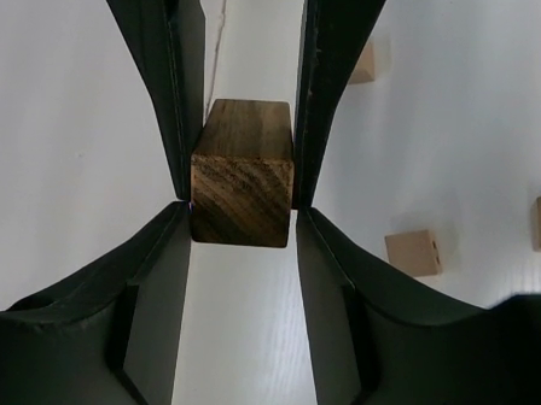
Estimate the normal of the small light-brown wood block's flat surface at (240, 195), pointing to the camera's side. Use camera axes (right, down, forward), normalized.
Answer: x=-0.03, y=0.44, z=-0.90
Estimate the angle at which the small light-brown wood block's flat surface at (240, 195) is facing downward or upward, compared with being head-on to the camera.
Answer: 26 deg down
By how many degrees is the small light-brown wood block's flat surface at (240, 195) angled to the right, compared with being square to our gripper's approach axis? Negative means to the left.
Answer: -6
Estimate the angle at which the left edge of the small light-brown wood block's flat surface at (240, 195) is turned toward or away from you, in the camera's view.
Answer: 6 deg away
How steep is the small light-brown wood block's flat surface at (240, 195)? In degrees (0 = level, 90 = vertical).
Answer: 39 deg
